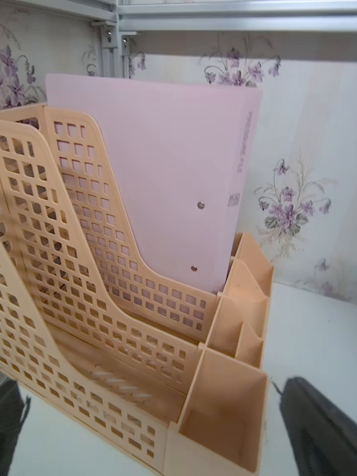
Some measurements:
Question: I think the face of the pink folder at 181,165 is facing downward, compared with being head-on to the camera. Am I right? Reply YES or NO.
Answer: YES

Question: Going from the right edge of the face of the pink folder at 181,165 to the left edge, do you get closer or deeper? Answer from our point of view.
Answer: Deeper.

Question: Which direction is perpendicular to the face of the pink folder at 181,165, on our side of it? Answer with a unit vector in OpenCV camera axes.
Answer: [-0.37, 0.52, -0.77]

